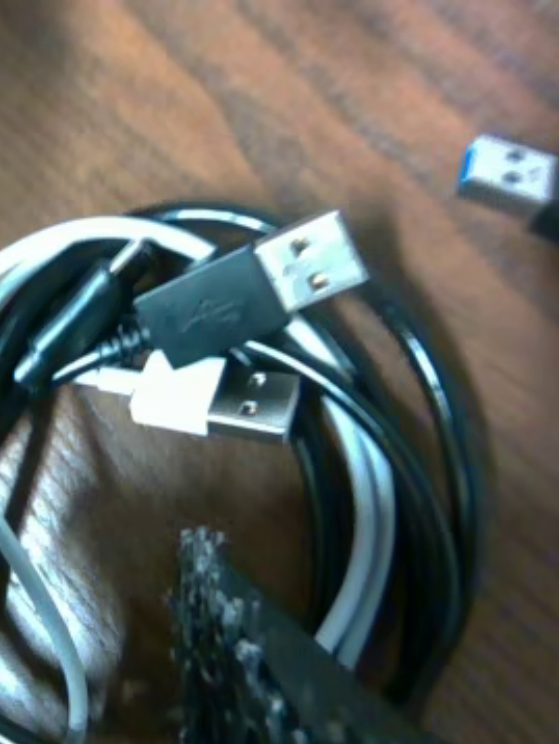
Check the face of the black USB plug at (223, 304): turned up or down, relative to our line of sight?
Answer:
down
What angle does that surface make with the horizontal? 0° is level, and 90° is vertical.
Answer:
27°
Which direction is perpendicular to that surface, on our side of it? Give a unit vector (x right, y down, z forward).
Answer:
[-0.01, 0.31, -0.95]
